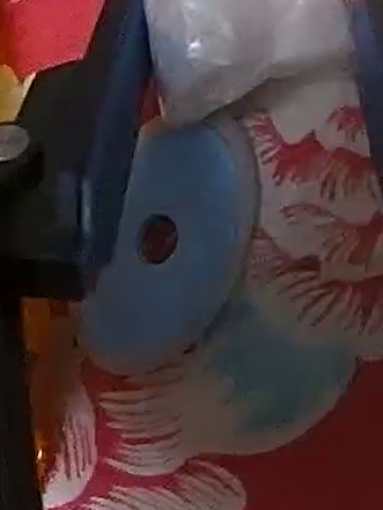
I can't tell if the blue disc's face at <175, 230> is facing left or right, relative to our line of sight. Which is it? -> left
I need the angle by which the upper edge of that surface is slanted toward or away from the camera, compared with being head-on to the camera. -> toward by 1 deg
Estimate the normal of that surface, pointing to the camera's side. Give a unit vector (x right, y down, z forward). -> (-0.26, 0.05, -0.97)
